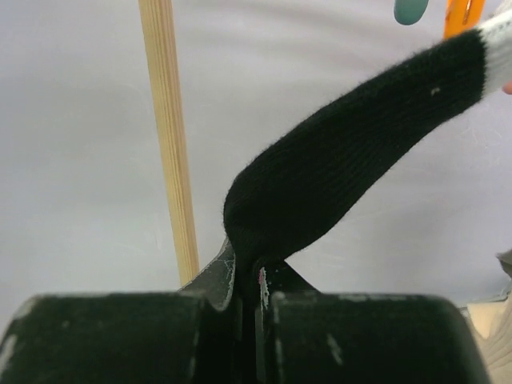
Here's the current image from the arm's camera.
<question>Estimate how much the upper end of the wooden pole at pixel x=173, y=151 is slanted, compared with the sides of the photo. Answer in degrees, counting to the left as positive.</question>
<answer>7</answer>
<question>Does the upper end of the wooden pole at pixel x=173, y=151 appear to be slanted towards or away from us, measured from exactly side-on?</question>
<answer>Towards us.</answer>
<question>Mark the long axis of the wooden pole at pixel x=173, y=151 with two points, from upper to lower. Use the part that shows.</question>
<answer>x=154, y=0 and x=191, y=283</answer>
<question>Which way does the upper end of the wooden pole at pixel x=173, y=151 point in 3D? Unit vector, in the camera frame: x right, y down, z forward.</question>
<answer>[0.01, -0.87, -0.50]</answer>
